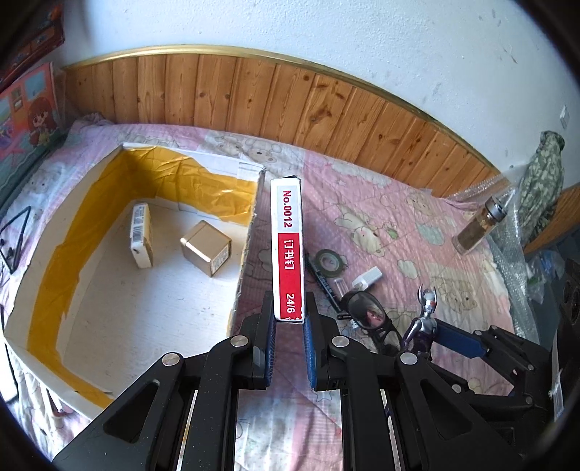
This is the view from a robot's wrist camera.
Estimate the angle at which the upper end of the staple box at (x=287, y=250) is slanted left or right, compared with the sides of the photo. left by 1°
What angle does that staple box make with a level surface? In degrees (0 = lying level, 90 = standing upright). 28°
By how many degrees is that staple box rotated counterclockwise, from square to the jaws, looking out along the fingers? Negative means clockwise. 1
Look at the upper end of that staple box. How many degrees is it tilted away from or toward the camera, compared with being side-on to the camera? away from the camera by 6°
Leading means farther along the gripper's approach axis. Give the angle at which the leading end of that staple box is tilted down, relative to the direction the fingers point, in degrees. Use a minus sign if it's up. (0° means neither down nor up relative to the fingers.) -67
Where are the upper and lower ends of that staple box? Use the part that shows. (x=286, y=176) and (x=288, y=324)
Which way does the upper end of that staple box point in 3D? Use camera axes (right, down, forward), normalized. (-0.02, -0.99, 0.15)
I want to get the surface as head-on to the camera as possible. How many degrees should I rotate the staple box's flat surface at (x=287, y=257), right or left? turn it right by 3°
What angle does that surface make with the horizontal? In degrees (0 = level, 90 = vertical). 34°
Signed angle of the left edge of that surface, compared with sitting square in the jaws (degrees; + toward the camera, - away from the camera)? -4
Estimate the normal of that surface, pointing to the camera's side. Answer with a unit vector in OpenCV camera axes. (-0.04, -0.15, -0.99)
